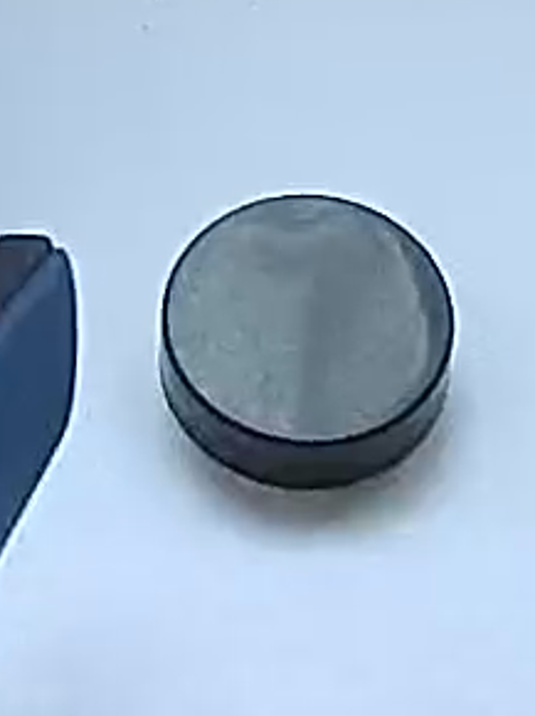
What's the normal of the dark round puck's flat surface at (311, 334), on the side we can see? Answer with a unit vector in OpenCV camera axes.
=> [0.03, -0.43, -0.90]
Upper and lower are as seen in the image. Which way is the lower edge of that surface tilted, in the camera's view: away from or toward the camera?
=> Toward the camera
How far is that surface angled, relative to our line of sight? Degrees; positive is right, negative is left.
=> 3
